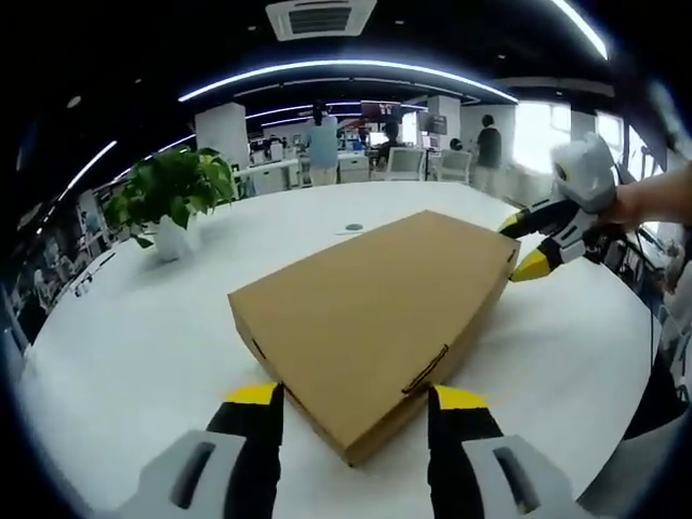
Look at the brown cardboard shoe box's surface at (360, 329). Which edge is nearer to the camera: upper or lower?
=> Lower
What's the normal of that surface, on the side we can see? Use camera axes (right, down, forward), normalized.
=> [-0.03, -0.85, -0.53]
